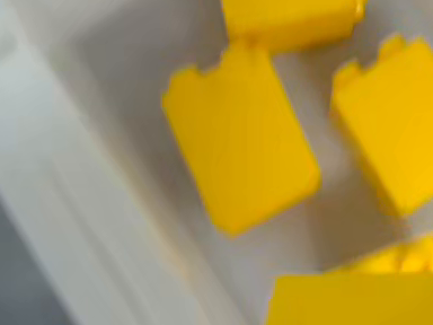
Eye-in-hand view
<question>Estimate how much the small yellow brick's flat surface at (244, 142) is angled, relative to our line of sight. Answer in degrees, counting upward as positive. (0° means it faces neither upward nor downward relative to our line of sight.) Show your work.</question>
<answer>Normal (right, down, forward): (-0.14, -0.13, -0.98)
Result: 9</answer>
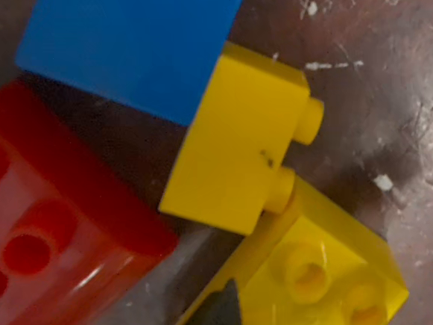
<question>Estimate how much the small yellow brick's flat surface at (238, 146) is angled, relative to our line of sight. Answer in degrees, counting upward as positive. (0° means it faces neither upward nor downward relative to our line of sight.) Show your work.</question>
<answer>Normal (right, down, forward): (-0.02, 0.40, -0.92)
Result: -22</answer>
